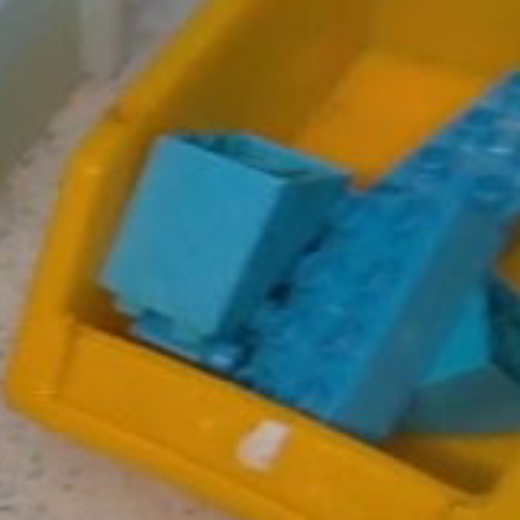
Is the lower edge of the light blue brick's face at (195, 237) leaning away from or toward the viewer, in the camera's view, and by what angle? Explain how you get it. Normal (right, down, forward): x=-0.27, y=0.14, z=-0.95
Result: away by 8 degrees
